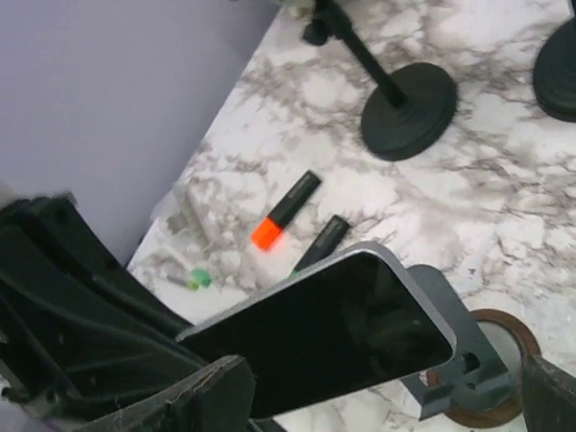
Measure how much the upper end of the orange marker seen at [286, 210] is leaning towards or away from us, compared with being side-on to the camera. towards by 4 deg
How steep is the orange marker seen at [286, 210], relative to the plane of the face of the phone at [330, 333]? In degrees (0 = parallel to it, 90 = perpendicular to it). 32 deg
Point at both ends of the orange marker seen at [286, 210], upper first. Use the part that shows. [315, 175] and [256, 245]
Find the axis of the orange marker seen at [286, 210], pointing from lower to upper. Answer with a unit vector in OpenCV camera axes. [0.64, -0.76, -0.08]
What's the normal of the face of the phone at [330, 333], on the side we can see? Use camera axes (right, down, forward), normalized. [-0.35, 0.49, -0.80]
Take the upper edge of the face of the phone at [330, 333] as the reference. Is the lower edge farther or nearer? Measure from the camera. farther
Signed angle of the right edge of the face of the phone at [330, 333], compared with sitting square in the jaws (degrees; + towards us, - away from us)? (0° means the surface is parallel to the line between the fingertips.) 10
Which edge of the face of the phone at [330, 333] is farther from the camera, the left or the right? left
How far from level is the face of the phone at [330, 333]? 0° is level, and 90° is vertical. 60 deg
